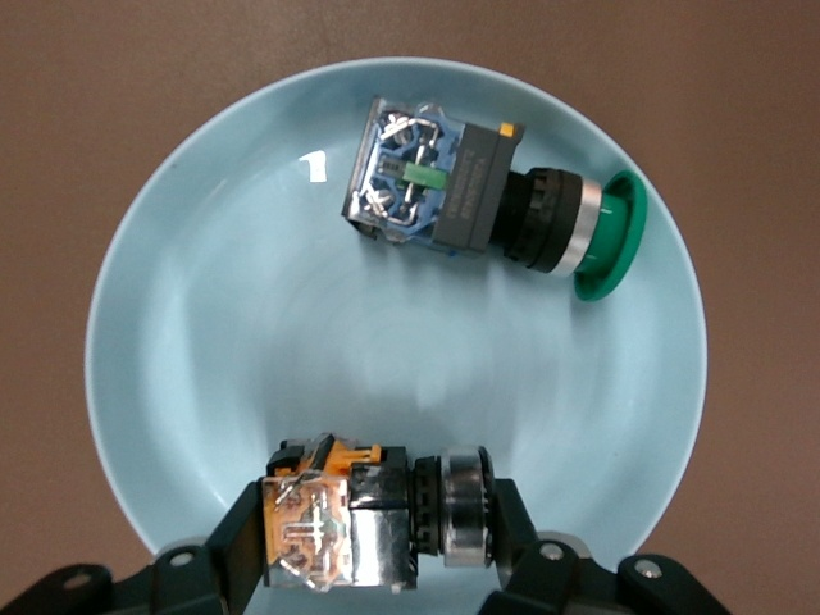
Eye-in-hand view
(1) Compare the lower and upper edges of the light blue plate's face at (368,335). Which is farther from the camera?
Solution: Lower
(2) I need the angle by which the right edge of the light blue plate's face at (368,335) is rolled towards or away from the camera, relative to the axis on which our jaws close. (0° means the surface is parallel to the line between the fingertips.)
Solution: 3 deg away
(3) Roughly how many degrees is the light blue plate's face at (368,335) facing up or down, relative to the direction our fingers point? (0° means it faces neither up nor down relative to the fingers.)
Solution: 3 deg down
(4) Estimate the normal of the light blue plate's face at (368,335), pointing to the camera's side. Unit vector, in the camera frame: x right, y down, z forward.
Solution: (0.05, 0.12, -0.99)
